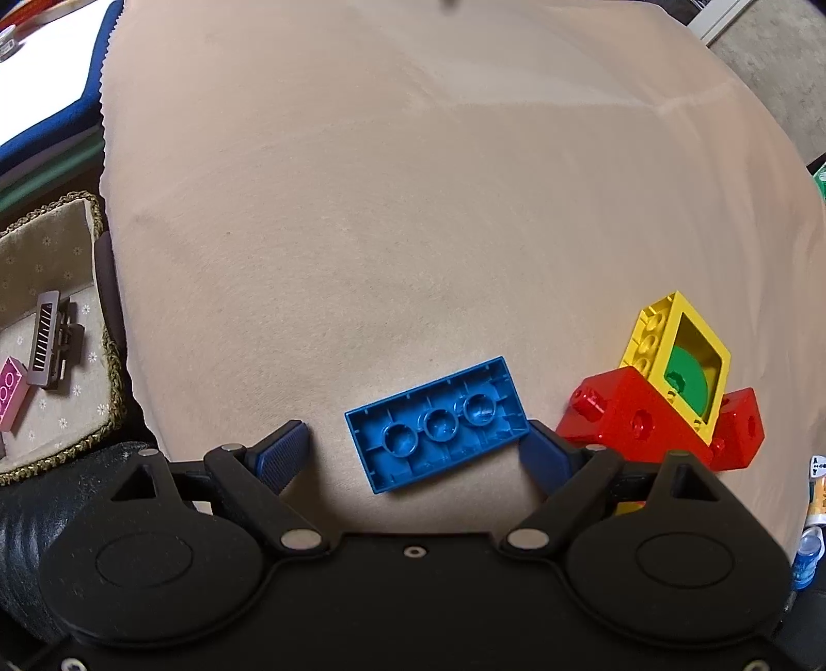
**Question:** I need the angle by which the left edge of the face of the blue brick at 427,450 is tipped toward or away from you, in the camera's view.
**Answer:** 11 degrees toward.

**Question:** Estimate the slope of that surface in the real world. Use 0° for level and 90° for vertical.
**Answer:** 7 degrees.

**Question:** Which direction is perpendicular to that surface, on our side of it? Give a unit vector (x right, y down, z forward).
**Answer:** [0.15, -0.22, -0.96]

